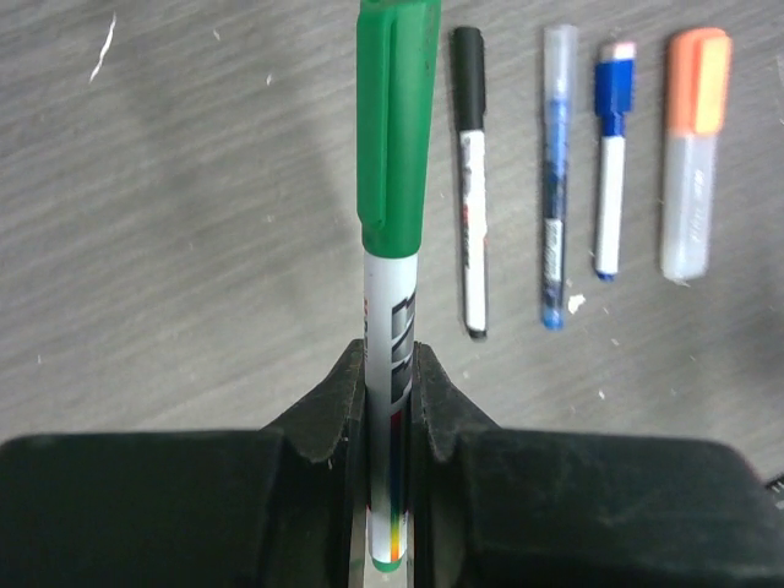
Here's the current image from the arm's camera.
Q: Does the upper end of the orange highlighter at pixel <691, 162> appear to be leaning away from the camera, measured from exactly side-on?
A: no
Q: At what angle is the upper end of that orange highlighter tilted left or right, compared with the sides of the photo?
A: right by 6 degrees
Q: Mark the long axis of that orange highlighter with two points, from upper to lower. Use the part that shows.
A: <705, 27> and <679, 281>
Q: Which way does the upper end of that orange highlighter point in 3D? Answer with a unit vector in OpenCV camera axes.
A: (-0.12, -0.92, -0.37)
